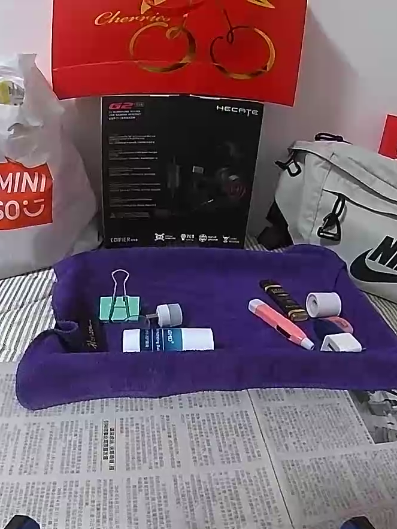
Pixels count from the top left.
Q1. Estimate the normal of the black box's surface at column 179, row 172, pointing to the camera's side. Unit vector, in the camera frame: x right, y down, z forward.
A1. [0.12, 0.44, -0.89]

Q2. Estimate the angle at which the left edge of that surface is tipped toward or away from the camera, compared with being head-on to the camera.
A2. Toward by 5 degrees

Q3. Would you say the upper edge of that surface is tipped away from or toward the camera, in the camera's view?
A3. Toward

